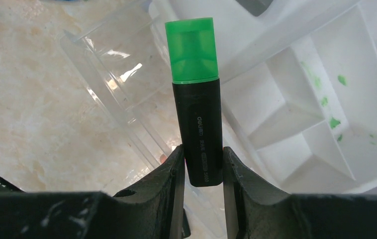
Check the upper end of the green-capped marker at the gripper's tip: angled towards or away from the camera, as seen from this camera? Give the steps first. Ends: upper <188, 19>; lower <205, 186>
Axis, lower to upper (right, down, forward): [-0.11, -0.92, -0.36]
Result: towards the camera
